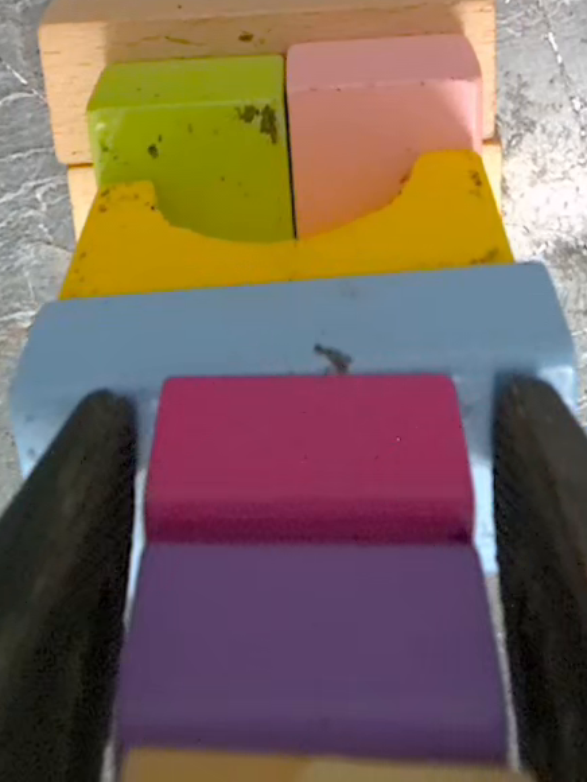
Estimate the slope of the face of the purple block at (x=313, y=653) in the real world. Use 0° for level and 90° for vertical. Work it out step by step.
Normal (right, down, forward): [-0.01, -0.66, -0.75]
Up: [-0.01, 0.69, -0.73]
Result: 85°
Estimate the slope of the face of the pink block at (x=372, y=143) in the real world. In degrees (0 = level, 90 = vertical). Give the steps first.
Normal (right, down, forward): [-0.03, 0.57, -0.82]
Up: [-0.01, 0.69, -0.73]
Result: 9°
